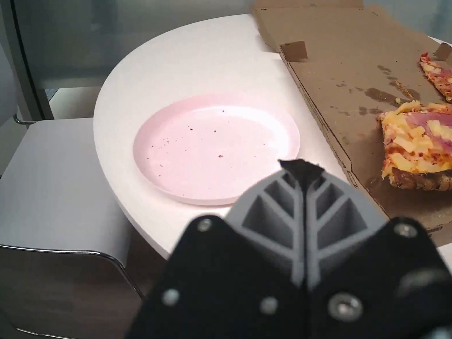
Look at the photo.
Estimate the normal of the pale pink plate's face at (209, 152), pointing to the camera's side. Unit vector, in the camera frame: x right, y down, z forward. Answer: (-0.04, -0.70, -0.71)
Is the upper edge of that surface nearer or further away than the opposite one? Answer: Further away
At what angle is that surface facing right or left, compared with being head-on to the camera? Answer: Left by 6°
